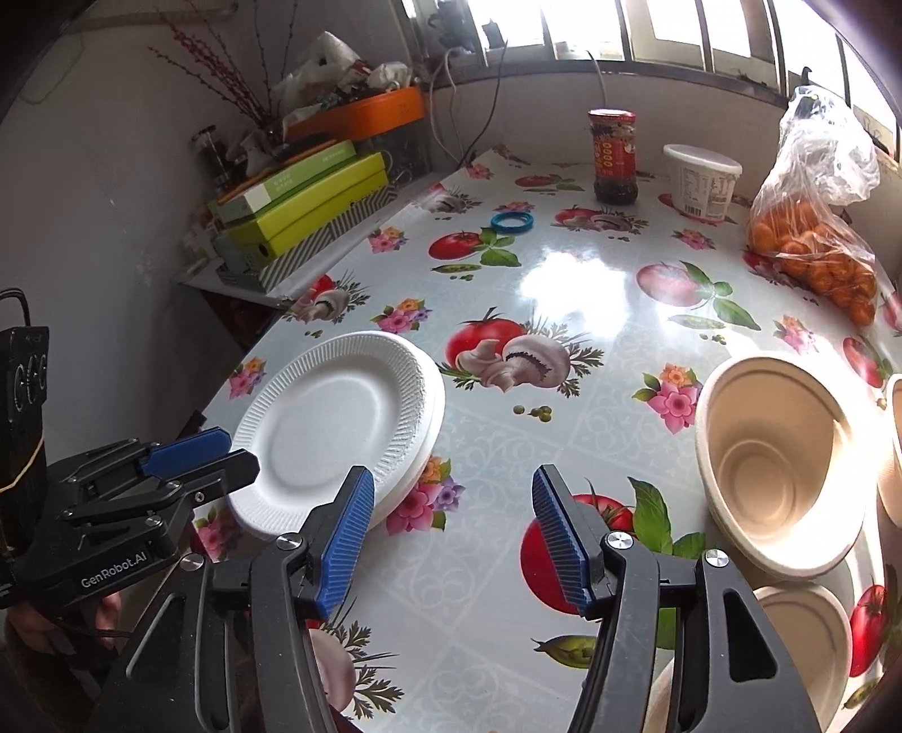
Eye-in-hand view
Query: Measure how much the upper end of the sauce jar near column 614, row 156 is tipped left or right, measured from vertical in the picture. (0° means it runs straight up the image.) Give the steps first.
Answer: Ends: upper column 609, row 109; lower column 616, row 204
Result: 4 deg left
